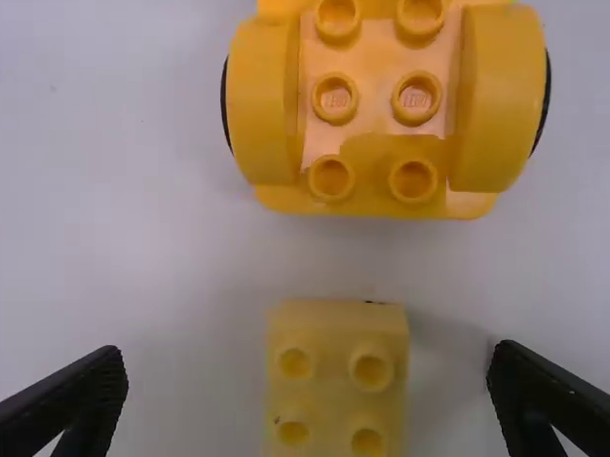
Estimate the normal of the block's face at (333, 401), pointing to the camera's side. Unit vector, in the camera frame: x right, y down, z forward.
x=-0.11, y=0.06, z=-0.99
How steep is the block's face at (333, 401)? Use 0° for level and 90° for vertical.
4°.
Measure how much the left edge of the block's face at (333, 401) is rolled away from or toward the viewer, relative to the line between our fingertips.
6° away.
